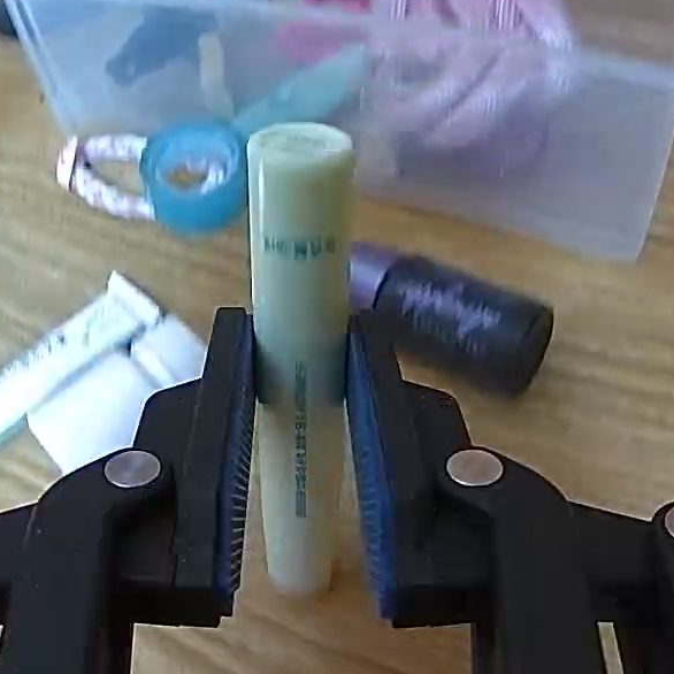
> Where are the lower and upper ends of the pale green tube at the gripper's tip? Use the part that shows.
(296, 594) and (309, 123)
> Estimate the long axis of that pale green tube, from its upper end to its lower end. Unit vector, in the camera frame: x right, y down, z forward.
x=-0.04, y=0.79, z=0.62
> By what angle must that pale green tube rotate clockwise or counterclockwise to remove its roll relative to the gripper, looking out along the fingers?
0°.
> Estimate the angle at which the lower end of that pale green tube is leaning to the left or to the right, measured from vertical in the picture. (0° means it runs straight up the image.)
2° left.
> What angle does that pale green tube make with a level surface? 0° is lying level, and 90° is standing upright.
72°.
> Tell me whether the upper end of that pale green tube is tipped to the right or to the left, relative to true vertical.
Right.
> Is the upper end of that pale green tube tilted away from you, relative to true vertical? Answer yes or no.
Yes.
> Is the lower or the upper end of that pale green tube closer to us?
Upper.
